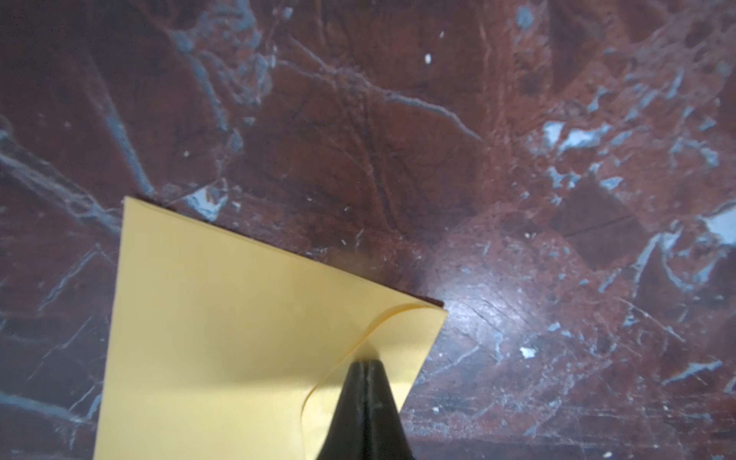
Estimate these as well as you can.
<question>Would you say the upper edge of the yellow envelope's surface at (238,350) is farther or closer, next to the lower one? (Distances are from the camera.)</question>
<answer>Closer</answer>
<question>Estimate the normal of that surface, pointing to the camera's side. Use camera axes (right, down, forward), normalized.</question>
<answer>(0.01, 0.27, -0.96)</answer>
